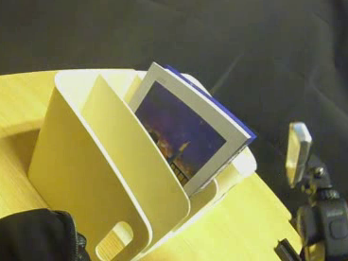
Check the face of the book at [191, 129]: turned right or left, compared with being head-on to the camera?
Left
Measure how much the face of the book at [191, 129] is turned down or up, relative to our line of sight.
Down by 3°
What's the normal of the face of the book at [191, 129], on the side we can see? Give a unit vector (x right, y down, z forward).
[-0.51, 0.06, -0.86]
